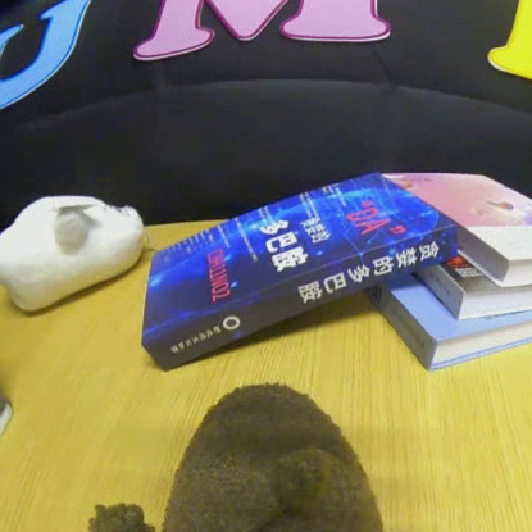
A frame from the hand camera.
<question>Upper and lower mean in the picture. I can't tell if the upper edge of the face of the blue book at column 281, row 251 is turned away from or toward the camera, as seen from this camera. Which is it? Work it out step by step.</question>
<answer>Normal (right, down, forward): x=-0.34, y=-0.78, z=-0.53
Result: Away</answer>
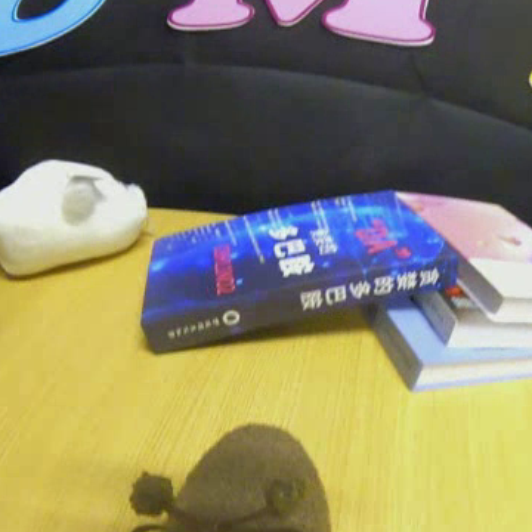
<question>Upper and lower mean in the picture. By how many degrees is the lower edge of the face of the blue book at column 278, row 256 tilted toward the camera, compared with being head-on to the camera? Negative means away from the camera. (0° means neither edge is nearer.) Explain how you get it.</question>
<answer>Normal (right, down, forward): x=-0.19, y=-0.83, z=-0.53
Result: 59</answer>
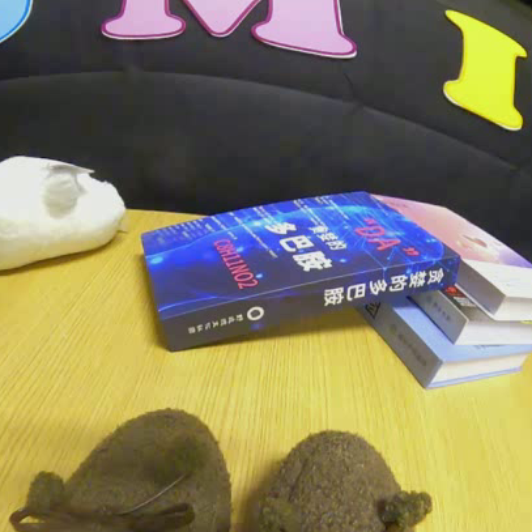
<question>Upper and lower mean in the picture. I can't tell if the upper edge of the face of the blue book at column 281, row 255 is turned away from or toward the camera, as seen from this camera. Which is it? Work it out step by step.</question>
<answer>Normal (right, down, forward): x=-0.10, y=-0.83, z=-0.55
Result: Away</answer>
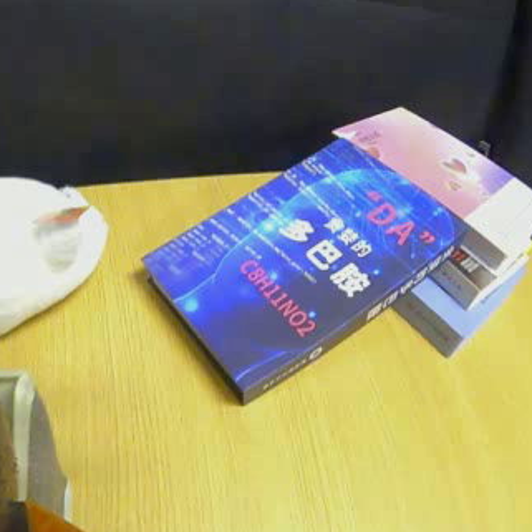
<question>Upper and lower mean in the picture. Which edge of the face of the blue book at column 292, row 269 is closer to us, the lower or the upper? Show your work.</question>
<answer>Normal (right, down, forward): x=-0.04, y=-0.57, z=-0.82
Result: Lower</answer>
